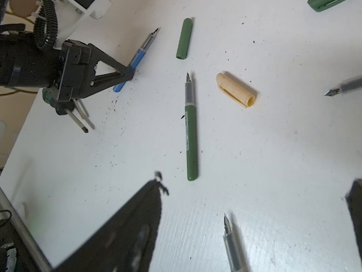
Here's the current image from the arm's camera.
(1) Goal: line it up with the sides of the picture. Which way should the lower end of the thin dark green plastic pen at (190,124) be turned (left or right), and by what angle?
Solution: Turn it 2° left.
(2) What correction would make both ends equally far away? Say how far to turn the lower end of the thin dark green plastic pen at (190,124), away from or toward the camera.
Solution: Turn it 16° away from the camera.
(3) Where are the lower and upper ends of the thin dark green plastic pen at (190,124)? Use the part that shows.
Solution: (193,180) and (188,73)
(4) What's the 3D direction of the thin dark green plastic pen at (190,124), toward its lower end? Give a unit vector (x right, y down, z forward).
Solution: [0.07, 0.97, -0.23]
